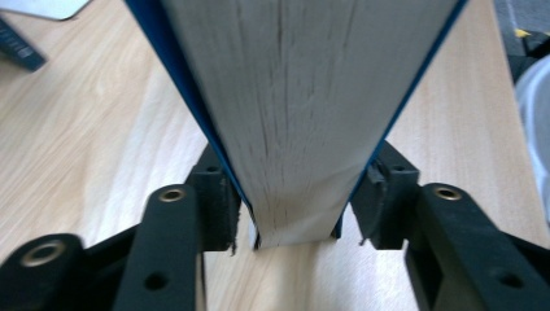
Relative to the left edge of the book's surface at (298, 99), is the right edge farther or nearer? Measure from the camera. Farther.
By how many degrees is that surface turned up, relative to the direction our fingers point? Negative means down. -37
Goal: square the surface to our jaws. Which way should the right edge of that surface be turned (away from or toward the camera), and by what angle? Turn it toward the camera by 5°.
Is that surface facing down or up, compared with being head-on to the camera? Down.
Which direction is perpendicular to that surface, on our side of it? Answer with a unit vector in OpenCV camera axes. (0.08, 0.81, -0.58)
